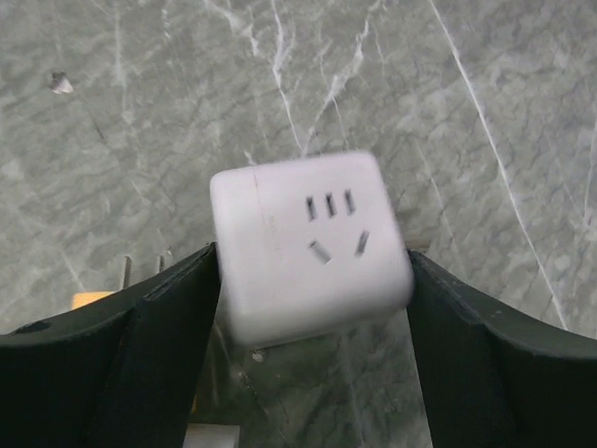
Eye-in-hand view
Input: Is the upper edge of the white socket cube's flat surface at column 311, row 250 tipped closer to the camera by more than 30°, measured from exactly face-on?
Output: No
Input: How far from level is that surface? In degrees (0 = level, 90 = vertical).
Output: 1°
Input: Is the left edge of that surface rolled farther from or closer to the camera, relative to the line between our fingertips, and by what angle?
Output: 7° closer
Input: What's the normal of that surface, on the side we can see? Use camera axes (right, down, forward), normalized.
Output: [0.05, -0.32, -0.95]
